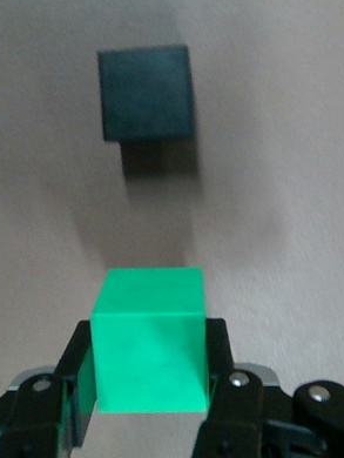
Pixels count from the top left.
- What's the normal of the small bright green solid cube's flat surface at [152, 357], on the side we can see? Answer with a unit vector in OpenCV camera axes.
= (-0.04, 0.23, -0.97)
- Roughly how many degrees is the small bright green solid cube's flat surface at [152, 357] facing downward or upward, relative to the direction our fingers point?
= 0°
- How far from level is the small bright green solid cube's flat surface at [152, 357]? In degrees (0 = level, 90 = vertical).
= 4°
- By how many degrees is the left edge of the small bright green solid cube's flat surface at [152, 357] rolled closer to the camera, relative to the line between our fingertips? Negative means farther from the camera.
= -2
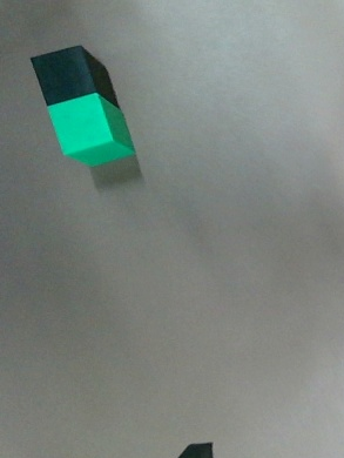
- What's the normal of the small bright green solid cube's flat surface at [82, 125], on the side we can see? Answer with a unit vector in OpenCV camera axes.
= (-0.33, -0.07, -0.94)
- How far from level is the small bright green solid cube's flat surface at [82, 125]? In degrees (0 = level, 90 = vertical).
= 4°
